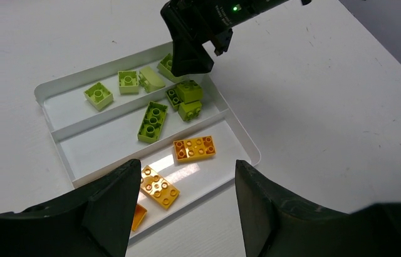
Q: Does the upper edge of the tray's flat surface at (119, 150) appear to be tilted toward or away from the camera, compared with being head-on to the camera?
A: Away.
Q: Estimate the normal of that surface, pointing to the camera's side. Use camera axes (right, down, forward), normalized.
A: x=0.20, y=-0.41, z=-0.89
